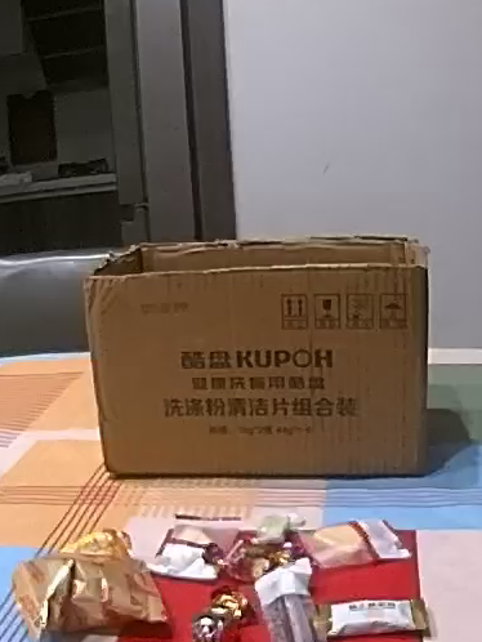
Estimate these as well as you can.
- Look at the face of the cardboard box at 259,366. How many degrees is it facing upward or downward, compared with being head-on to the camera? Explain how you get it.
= Normal (right, down, forward): (-0.14, 0.26, -0.96)
Result: 18 degrees down
